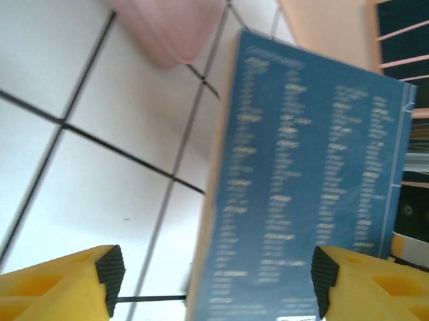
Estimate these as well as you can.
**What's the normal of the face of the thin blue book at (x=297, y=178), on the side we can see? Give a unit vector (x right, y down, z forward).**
x=0.29, y=0.02, z=-0.96

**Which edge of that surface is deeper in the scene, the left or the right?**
right

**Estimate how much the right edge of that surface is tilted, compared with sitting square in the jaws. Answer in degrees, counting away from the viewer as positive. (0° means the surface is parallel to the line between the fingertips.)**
17

